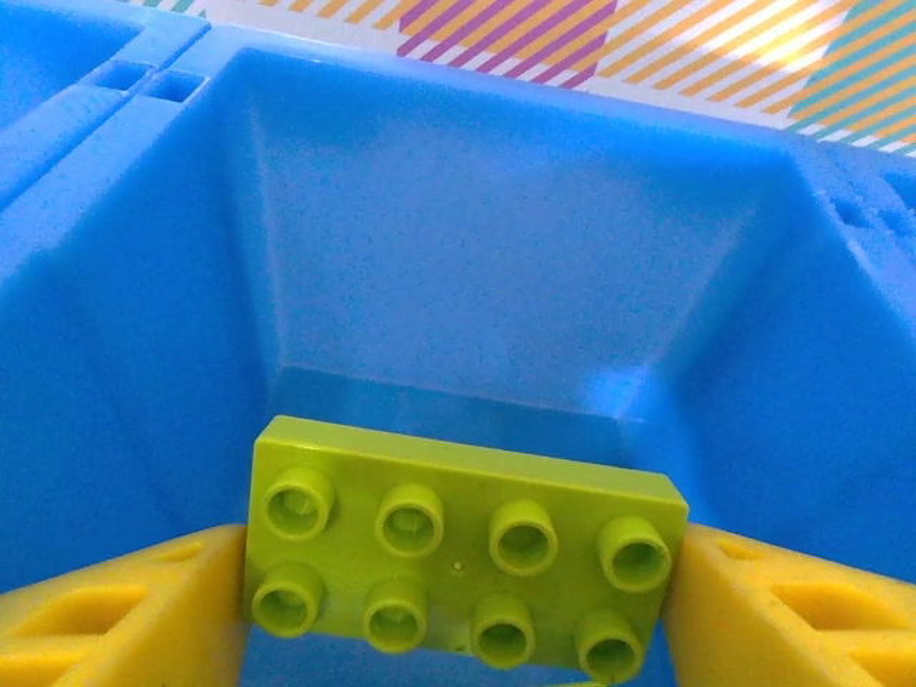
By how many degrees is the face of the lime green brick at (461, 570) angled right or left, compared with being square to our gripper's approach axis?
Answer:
1° left.
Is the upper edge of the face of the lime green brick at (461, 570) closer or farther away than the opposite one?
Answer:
Closer.
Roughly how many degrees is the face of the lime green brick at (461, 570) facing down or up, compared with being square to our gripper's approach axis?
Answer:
12° up.
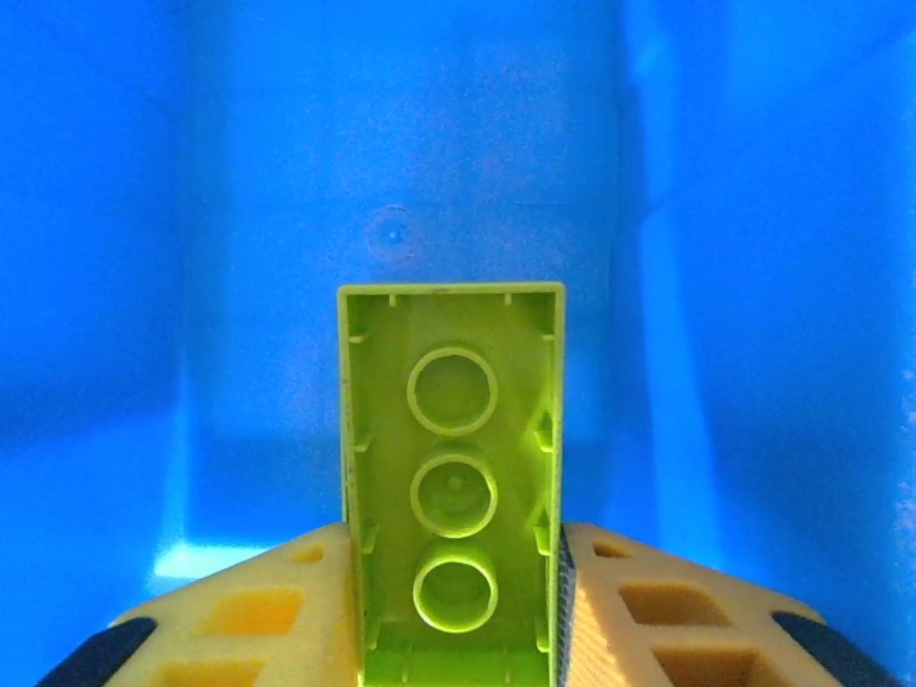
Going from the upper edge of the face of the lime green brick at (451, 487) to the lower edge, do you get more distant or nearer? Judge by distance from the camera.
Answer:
More distant.
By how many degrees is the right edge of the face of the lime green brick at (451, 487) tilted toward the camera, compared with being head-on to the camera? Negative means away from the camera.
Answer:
2
